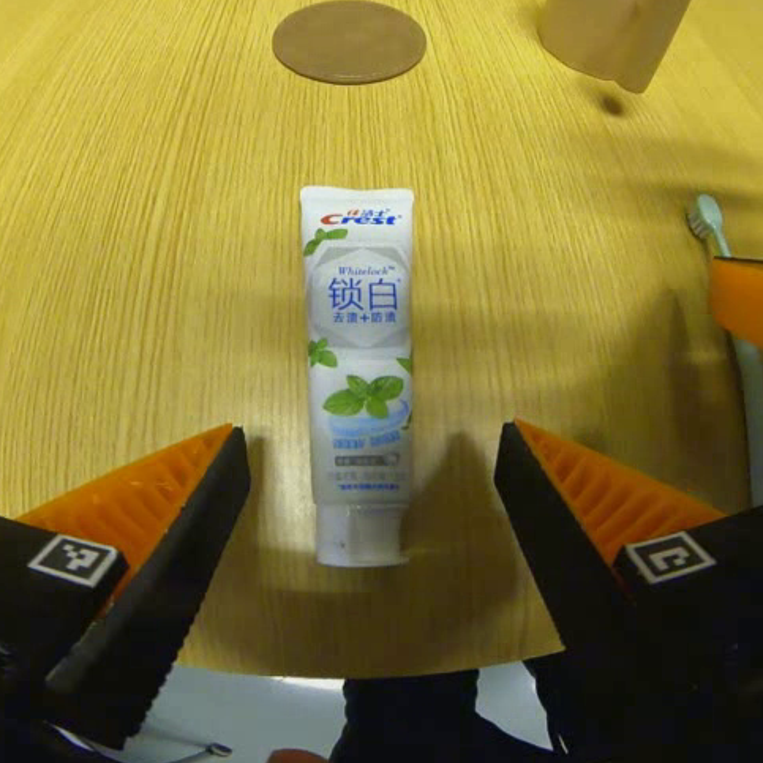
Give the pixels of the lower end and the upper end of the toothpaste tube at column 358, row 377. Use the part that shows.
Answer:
column 366, row 568 and column 353, row 185
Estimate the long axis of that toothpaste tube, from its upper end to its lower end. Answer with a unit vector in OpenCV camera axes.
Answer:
(0.04, 0.98, -0.20)
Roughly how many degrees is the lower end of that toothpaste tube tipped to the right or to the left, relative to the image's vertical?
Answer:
2 degrees right
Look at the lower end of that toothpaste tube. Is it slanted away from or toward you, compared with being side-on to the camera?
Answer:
toward
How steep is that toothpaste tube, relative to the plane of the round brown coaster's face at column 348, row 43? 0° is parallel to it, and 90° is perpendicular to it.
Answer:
2 degrees
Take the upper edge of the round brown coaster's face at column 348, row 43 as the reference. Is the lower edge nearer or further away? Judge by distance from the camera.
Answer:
nearer
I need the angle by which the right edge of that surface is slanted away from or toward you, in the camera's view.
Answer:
1 degree away
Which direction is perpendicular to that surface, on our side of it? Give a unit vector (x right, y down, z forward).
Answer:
(0.06, -0.17, -0.98)
